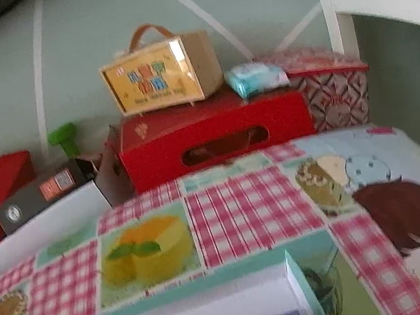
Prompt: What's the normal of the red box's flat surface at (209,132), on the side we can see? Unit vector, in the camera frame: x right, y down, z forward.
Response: (0.12, 0.04, -0.99)

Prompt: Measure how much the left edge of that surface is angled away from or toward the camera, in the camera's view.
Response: 7° toward

